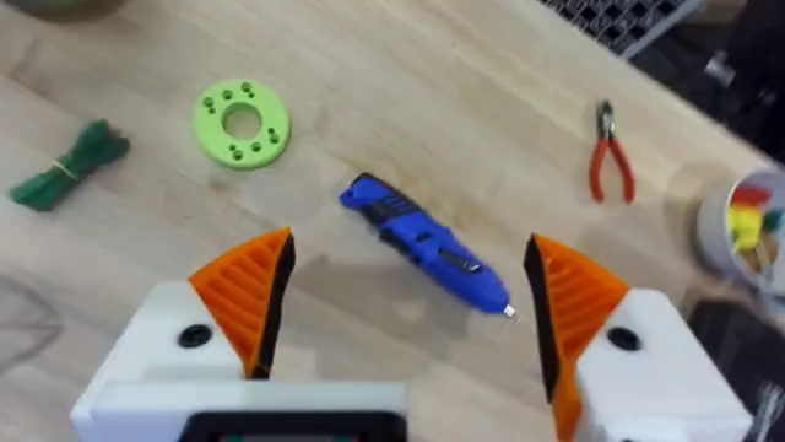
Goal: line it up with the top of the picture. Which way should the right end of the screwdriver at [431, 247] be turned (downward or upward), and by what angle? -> turn it 40° up
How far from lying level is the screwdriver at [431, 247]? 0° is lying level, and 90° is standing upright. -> 3°
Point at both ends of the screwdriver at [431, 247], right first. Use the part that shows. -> [514, 317] and [352, 181]
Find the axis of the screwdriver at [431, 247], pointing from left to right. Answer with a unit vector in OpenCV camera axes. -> x=0.77, y=0.64, z=0.06
